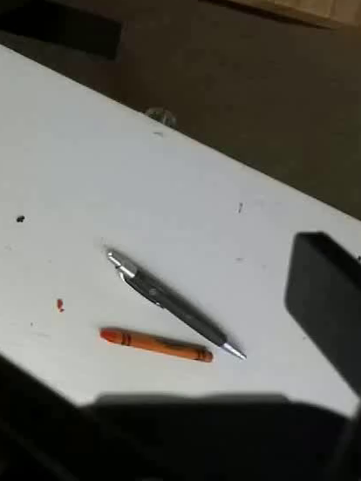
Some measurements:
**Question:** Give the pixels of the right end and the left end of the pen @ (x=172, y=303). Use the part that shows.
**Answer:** (x=245, y=357) and (x=104, y=254)

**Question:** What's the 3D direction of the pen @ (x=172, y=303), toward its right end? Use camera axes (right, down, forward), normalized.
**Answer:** x=0.69, y=0.54, z=0.48

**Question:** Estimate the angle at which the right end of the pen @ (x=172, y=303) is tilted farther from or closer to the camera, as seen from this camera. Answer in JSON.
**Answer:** {"direction": "farther", "degrees": 32}

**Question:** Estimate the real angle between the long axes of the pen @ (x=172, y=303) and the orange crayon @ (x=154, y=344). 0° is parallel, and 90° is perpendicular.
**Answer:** 21 degrees

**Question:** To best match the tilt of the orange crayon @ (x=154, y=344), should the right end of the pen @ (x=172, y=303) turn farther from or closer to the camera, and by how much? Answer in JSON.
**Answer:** {"turn": "closer", "degrees": 2}

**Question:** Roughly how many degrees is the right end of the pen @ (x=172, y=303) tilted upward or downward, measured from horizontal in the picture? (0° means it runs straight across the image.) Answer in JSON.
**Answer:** {"direction": "down", "degrees": 36}

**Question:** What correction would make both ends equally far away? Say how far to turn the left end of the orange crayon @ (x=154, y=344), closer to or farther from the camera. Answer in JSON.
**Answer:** {"turn": "farther", "degrees": 29}

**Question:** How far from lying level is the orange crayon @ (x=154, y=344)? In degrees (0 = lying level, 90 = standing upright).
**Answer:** 0 degrees

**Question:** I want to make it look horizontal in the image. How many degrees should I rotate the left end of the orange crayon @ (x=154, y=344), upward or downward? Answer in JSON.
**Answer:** {"turn": "down", "degrees": 12}

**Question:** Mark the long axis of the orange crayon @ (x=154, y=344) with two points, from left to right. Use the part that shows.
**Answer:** (x=99, y=332) and (x=212, y=356)

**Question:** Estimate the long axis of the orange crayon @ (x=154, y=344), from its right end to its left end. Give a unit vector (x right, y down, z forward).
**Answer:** x=-0.85, y=-0.21, z=-0.49

